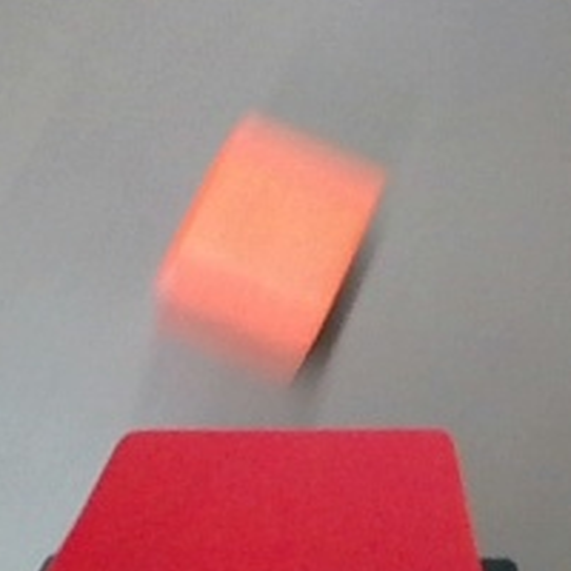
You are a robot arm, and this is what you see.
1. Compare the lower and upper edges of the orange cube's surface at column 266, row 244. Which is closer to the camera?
The lower edge
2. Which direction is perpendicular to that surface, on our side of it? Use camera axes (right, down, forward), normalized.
[0.12, -0.31, -0.94]
